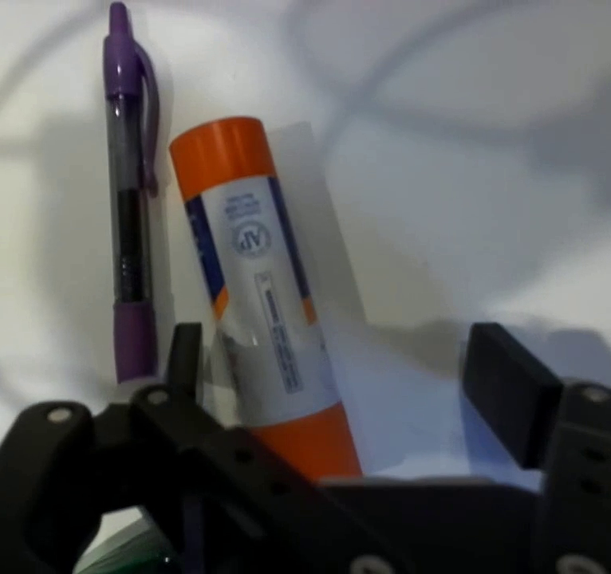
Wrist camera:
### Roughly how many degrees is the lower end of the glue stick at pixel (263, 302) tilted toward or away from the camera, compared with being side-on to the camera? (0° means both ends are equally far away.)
Toward the camera by 2 degrees

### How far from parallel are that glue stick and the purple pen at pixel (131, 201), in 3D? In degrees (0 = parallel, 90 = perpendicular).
14 degrees

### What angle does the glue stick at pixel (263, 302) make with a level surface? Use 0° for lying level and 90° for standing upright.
1 degree

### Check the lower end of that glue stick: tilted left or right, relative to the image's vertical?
Right

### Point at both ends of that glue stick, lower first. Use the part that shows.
(313, 487) and (213, 121)

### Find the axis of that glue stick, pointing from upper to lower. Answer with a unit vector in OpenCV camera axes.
(0.27, 0.96, -0.03)

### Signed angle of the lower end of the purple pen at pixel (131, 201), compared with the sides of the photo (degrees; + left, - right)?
-1

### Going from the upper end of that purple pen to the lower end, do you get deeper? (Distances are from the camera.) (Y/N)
N

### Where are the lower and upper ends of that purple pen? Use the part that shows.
(133, 381) and (129, 3)

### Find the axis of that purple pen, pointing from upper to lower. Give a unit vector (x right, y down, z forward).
(0.04, 1.00, -0.09)

